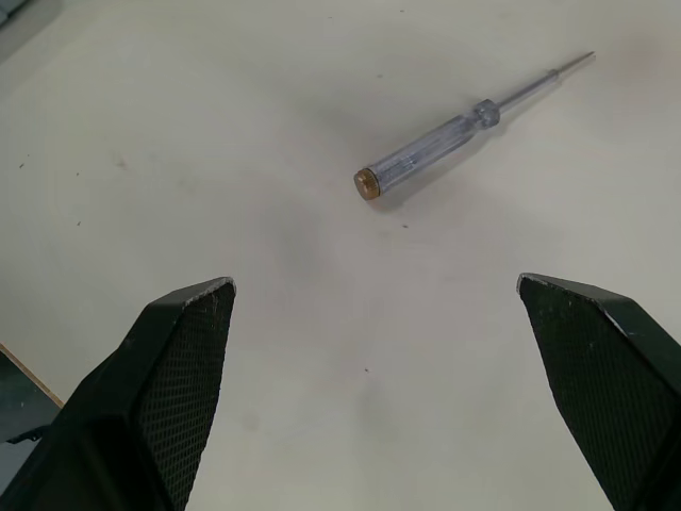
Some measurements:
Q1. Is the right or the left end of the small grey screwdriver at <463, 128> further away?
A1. Right.

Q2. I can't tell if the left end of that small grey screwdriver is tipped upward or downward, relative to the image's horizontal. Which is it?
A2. Down.

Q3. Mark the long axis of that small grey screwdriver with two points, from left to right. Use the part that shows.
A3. <358, 190> and <593, 52>

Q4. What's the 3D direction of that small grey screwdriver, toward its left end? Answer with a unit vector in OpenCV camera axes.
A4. x=-0.83, y=0.52, z=-0.23

